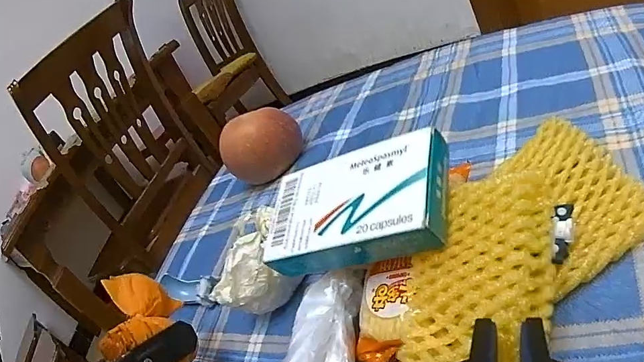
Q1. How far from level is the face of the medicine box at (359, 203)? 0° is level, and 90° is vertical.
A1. 14°

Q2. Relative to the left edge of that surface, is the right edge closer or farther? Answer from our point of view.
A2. Closer

